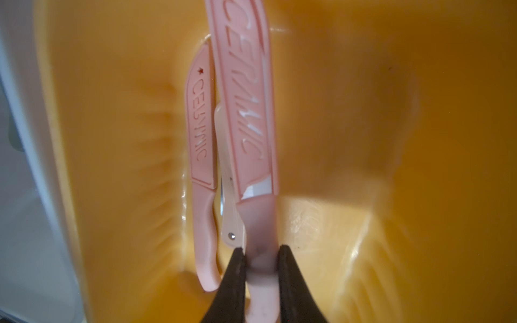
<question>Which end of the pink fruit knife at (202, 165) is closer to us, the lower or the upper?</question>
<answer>Upper</answer>
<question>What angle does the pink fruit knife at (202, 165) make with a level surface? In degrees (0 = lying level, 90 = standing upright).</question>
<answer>1°</answer>
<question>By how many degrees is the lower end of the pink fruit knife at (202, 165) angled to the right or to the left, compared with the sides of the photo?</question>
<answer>2° right</answer>
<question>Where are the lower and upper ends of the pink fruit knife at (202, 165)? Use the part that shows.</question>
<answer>(206, 292) and (199, 42)</answer>
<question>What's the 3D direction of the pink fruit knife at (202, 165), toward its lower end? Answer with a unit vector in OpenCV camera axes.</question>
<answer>x=-0.05, y=0.96, z=0.27</answer>
